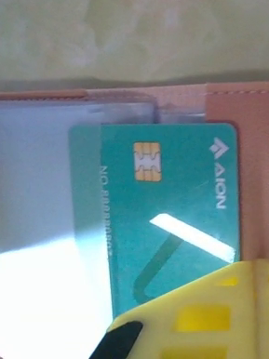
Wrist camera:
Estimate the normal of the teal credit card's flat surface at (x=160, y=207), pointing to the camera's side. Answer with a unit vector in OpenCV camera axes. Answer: [-0.57, 0.19, -0.80]
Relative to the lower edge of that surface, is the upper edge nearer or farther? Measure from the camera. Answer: Nearer
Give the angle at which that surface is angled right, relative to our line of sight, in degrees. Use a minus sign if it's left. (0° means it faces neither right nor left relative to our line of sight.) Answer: -32
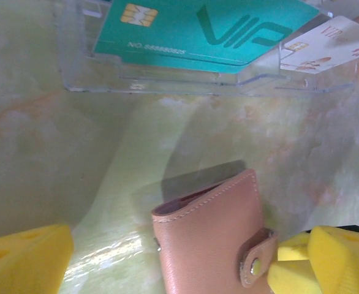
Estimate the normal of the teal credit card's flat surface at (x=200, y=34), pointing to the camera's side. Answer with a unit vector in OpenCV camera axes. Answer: [0.24, 0.96, -0.18]
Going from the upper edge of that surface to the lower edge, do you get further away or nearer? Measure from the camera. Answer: Further away
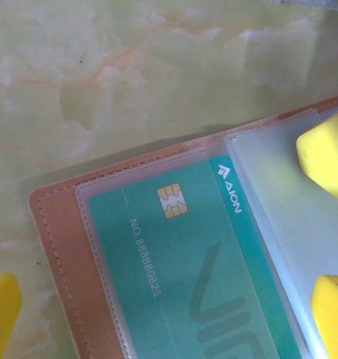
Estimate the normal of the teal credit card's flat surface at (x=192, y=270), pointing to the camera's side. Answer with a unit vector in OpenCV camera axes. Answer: [0.14, -0.14, -0.98]
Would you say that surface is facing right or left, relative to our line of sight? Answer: Right
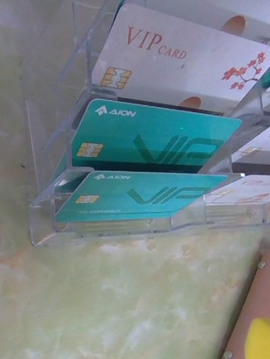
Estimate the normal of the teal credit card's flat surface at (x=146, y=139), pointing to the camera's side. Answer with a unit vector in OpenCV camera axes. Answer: [0.37, 0.76, -0.53]
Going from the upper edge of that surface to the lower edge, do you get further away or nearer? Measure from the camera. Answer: Further away
